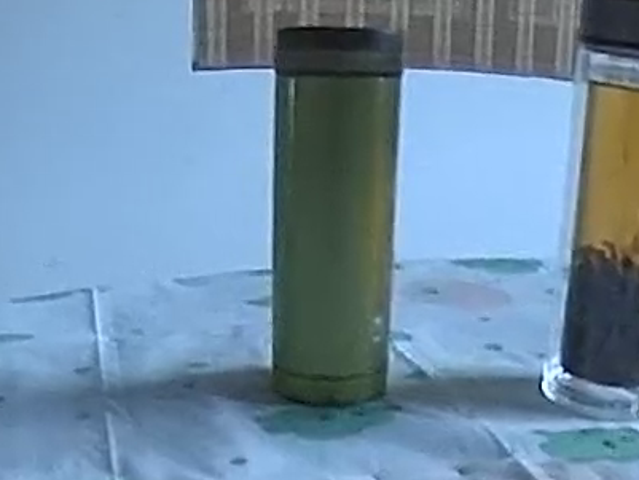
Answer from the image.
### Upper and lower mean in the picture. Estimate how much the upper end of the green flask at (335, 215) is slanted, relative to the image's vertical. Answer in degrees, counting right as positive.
3

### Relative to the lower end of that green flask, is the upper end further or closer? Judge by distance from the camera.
Closer

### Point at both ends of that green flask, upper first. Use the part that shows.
(346, 26) and (326, 407)

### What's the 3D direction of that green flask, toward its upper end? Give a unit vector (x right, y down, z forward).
x=0.03, y=-0.98, z=-0.18

